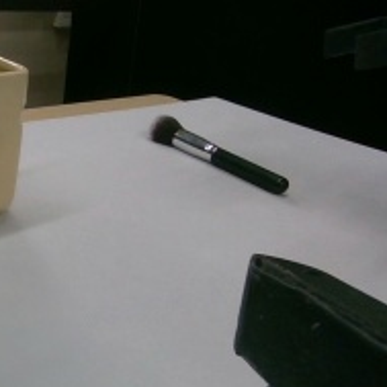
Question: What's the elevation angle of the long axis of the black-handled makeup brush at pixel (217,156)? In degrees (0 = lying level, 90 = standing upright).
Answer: 2 deg

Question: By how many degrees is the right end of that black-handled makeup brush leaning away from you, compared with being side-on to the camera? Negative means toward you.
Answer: -28

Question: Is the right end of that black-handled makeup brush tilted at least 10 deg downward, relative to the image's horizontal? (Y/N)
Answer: Y

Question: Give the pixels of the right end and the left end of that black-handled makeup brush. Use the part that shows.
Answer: (285,189) and (154,125)

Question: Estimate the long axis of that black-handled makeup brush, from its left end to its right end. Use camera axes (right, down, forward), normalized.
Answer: [0.75, 0.48, -0.46]

